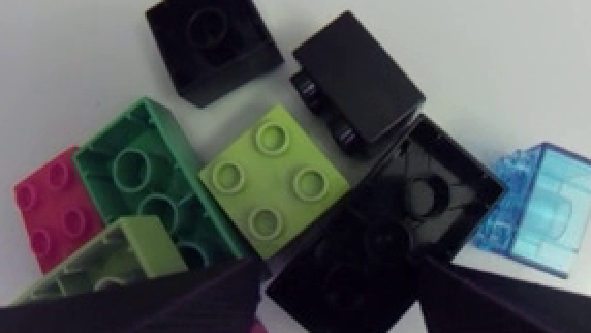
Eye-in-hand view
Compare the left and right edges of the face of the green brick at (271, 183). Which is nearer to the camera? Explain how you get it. Normal (right, down, forward): x=-0.14, y=-0.11, z=-0.98
Result: right
